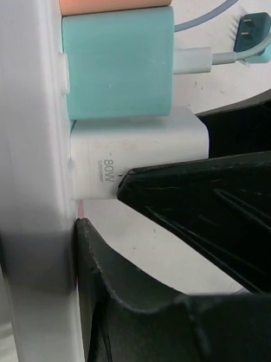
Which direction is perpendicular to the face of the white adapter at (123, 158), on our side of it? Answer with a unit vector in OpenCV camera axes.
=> (0.21, 0.31, -0.93)
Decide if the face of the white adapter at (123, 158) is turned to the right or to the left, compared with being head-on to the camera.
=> Right.
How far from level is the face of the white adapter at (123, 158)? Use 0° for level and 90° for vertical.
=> 43°.
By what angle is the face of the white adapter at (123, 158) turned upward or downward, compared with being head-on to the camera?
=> Down by 14°.
